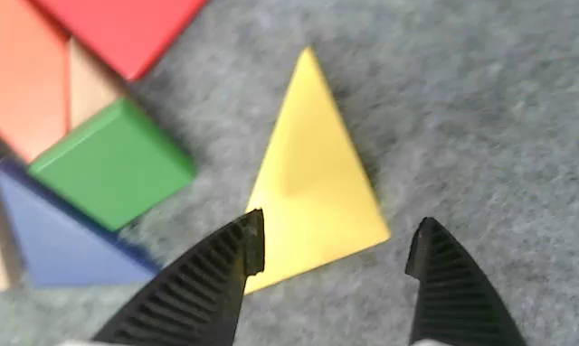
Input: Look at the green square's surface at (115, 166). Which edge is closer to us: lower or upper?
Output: upper
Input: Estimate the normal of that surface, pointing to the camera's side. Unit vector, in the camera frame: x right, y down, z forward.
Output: [0.14, 0.53, -0.84]
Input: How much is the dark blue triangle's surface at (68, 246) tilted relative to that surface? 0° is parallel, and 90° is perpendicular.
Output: 12°
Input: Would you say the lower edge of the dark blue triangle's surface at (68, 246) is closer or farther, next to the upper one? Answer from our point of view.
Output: farther
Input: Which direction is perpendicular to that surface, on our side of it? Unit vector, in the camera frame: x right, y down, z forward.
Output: [0.00, 0.39, -0.92]
